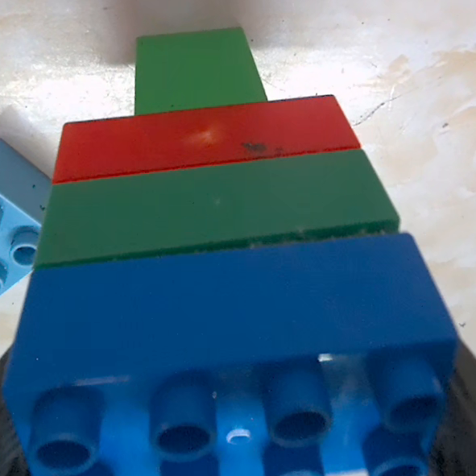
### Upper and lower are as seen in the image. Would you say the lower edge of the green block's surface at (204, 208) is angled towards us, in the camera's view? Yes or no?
yes

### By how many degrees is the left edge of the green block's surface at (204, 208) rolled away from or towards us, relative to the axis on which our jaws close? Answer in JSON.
{"direction": "none", "degrees": 0}

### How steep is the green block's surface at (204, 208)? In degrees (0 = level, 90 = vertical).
89 degrees

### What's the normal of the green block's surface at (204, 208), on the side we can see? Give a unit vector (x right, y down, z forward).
(0.01, -0.70, -0.71)

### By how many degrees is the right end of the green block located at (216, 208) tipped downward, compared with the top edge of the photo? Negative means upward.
-8

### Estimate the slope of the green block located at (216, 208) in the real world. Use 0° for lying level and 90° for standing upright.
1 degree

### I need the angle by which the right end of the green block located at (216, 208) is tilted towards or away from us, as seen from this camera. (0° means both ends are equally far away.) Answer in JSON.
{"direction": "away", "degrees": 7}

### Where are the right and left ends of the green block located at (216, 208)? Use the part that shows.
(393, 185) and (35, 232)

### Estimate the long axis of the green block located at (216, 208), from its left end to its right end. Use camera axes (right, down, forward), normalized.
(0.98, -0.13, 0.14)

